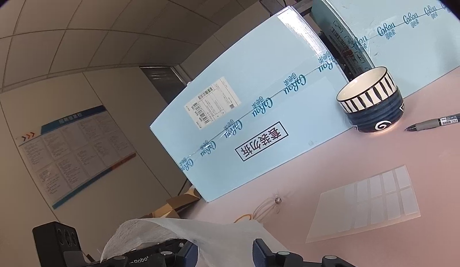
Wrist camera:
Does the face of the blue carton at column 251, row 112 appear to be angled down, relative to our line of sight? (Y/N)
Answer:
Y
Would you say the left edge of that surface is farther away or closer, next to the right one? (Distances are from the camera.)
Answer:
farther away
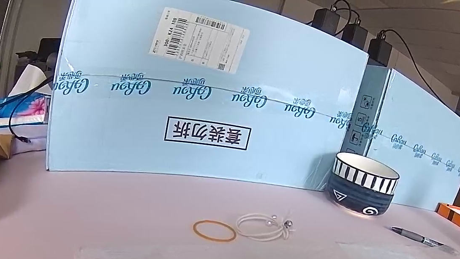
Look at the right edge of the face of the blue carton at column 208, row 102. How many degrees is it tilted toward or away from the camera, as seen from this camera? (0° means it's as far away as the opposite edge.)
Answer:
14° away
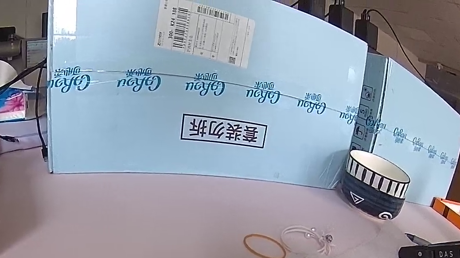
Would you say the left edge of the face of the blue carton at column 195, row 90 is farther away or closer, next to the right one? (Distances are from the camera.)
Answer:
closer
